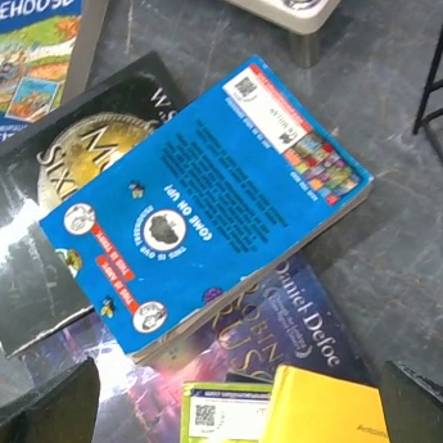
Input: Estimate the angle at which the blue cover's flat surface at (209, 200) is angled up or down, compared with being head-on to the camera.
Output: up by 24°
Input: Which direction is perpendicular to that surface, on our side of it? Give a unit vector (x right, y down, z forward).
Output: x=-0.16, y=-0.37, z=-0.92
